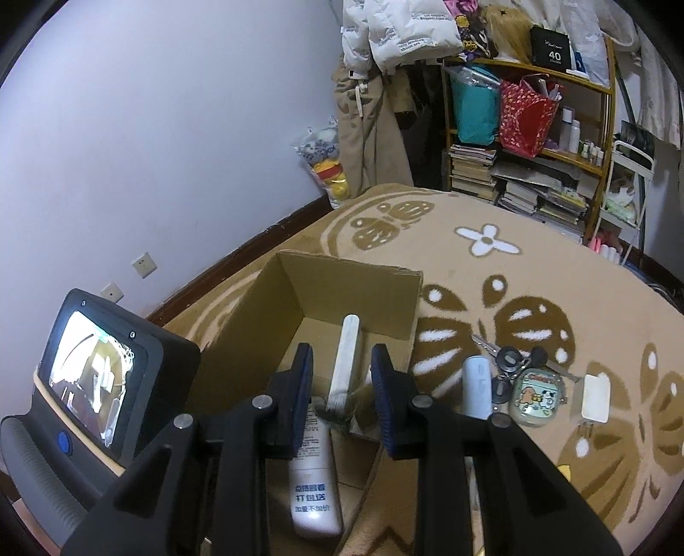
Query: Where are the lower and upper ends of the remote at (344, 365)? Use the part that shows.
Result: (334, 415) and (354, 314)
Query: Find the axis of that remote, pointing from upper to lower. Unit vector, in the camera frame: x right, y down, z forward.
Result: [-0.19, 0.75, -0.63]
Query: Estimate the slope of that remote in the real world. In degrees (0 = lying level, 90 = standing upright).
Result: 4°
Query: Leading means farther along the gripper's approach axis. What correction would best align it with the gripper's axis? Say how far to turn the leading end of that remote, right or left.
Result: Turn it 13° left
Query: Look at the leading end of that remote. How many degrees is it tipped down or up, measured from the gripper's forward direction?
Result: 37° up
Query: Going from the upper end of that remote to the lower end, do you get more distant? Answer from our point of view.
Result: No
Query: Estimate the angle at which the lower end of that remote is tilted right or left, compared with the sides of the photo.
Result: 11° left
